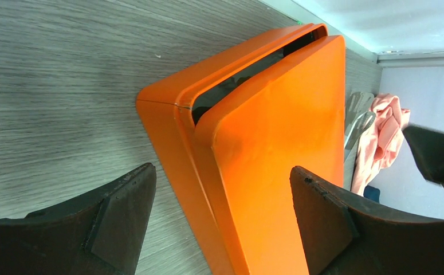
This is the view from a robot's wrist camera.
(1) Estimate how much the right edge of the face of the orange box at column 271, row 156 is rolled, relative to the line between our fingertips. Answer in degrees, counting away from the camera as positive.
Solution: 47
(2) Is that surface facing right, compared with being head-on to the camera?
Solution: yes
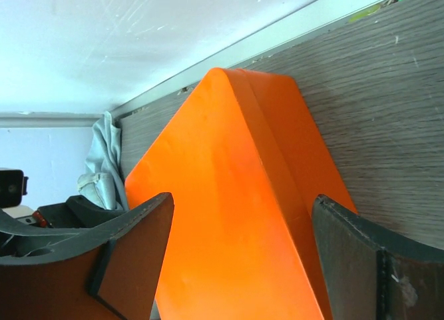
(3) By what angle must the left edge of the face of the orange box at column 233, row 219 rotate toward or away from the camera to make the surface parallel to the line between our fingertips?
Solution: turn it toward the camera by 46 deg
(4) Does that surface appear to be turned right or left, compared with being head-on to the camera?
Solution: left
